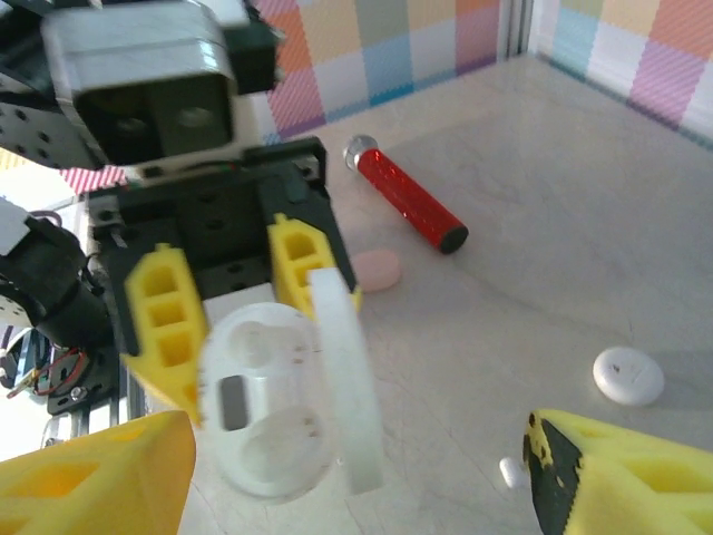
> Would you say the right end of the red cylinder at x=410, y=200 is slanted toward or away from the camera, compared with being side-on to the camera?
Toward the camera.
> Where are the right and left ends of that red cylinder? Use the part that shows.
x=459, y=246 and x=361, y=154
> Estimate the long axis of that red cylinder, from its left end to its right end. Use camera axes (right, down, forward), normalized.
(0.48, 0.62, -0.62)
